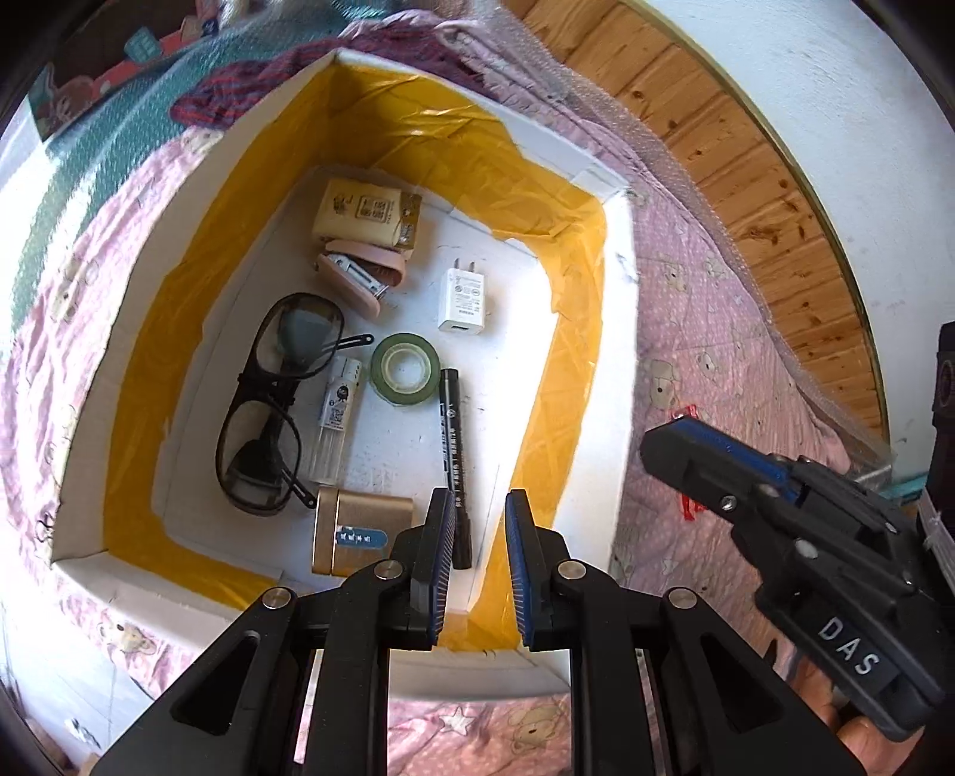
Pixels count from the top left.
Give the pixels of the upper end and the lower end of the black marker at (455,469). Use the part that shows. (445,368) and (467,569)
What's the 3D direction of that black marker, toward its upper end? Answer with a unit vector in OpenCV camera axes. (-0.11, -0.98, 0.16)
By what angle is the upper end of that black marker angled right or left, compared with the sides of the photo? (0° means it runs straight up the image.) left by 6°
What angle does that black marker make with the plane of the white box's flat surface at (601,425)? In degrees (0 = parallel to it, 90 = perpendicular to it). 22°
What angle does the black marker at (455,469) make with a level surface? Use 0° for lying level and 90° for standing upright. 1°
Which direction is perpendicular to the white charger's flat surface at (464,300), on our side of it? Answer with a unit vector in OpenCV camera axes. (0.34, -0.17, -0.92)
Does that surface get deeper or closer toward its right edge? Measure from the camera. deeper
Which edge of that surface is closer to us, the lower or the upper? the lower edge
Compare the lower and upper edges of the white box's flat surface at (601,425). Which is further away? the upper edge
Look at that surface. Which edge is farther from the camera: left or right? the left edge
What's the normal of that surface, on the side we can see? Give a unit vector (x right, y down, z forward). (-0.91, -0.32, -0.26)
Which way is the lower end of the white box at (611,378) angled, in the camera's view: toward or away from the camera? toward the camera
